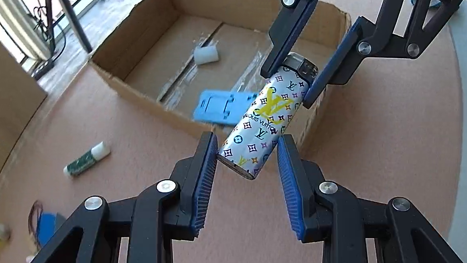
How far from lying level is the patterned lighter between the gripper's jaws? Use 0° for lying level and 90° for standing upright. 1°
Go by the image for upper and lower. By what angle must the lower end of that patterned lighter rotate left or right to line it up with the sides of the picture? turn it right by 33°
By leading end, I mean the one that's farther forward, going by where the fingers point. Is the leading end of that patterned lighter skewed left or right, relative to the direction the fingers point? right
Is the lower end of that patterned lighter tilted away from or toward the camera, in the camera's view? toward
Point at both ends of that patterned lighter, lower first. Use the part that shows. [233, 169] and [305, 58]
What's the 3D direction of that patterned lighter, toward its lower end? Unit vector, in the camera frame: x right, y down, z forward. (-0.56, 0.79, -0.27)
